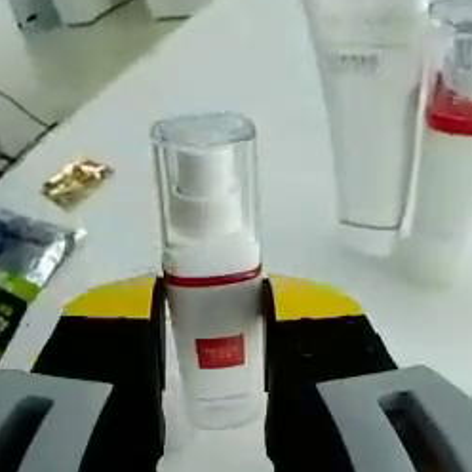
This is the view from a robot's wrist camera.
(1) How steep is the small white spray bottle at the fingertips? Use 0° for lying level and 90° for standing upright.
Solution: 67°
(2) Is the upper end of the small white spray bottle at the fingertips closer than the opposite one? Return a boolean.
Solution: true
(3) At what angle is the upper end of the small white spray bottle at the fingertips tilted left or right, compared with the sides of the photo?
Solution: 6° left
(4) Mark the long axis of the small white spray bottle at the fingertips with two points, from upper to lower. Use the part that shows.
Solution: x=195, y=116 and x=230, y=426
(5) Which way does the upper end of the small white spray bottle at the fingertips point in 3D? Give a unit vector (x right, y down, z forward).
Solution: (-0.07, -0.87, -0.48)
